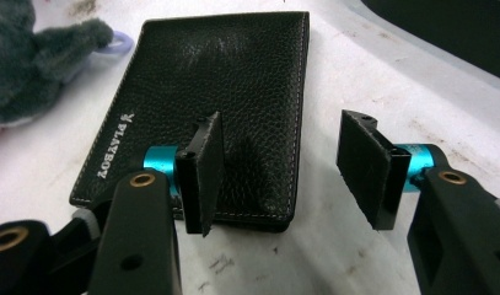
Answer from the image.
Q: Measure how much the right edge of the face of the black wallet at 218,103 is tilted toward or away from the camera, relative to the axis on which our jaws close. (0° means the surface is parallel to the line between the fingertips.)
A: 10 degrees toward
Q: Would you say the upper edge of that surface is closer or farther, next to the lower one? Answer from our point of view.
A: farther
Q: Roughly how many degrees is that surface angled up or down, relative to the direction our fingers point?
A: 44 degrees up
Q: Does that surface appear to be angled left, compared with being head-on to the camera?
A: yep
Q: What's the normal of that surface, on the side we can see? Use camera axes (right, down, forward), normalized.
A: [-0.20, -0.43, -0.88]
